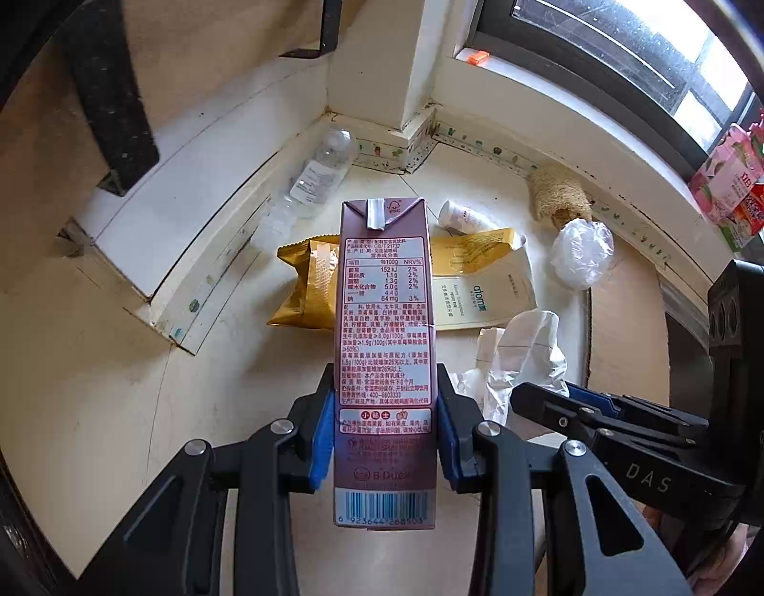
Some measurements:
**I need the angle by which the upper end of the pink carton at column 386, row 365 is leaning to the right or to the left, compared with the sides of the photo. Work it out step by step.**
Ends: upper column 384, row 198; lower column 387, row 530
Result: 0 deg

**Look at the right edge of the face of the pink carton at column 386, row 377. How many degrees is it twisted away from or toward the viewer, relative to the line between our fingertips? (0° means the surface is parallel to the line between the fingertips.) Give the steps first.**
Normal (right, down, forward): [-0.03, -0.33, -0.94]
Line between the fingertips: [1.00, 0.01, 0.02]
Result: toward by 3 deg

